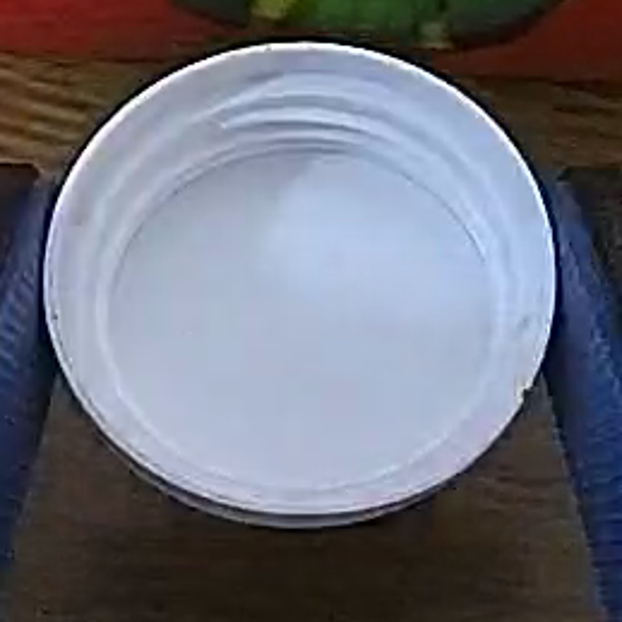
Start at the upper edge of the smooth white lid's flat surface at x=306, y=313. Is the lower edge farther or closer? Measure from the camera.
Closer
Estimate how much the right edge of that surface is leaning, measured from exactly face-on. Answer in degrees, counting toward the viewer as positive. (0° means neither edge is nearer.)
3
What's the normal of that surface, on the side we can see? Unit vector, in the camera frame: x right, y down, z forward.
x=-0.04, y=-0.33, z=-0.94
